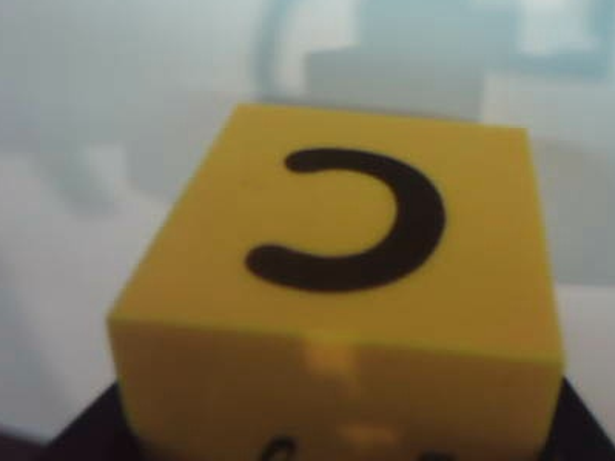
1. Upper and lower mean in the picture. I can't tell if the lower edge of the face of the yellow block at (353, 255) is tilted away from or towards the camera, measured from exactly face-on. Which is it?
Towards
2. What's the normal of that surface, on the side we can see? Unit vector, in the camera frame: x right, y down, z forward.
(0.00, -0.77, -0.64)
